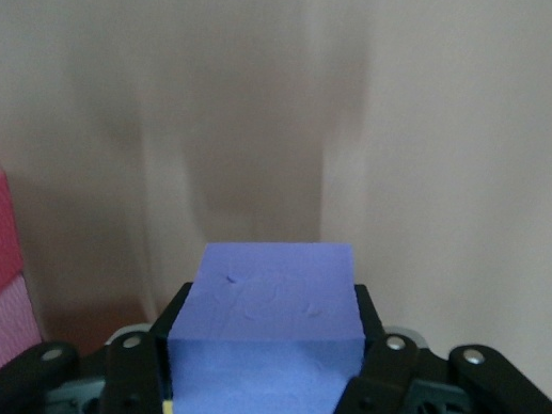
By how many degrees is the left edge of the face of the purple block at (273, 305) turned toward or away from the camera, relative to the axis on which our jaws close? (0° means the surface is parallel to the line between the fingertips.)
3 degrees toward the camera.
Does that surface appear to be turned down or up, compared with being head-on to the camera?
Up.
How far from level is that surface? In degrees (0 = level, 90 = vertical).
90 degrees.
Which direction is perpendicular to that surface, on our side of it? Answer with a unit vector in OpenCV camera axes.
(0.01, -0.91, -0.41)
